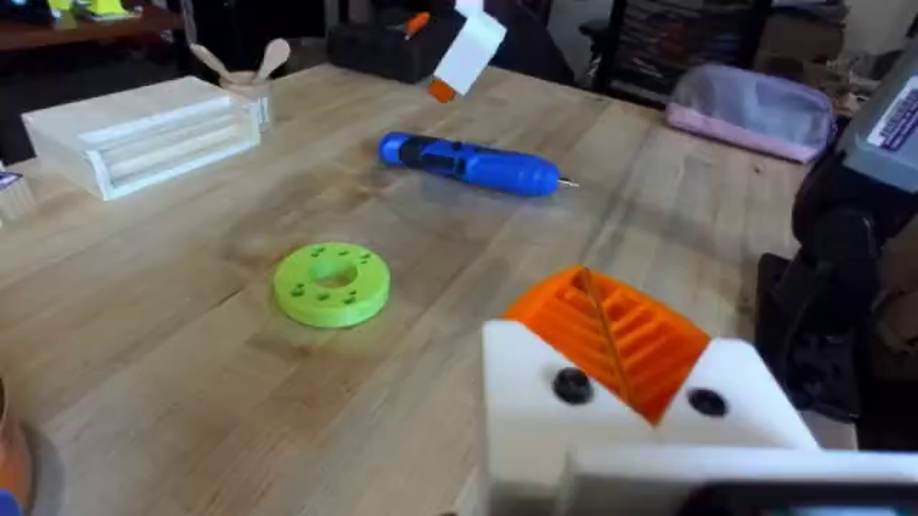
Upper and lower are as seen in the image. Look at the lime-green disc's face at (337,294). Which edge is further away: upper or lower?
the upper edge
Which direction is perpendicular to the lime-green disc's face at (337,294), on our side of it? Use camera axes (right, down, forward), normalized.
x=0.11, y=-0.80, z=-0.59
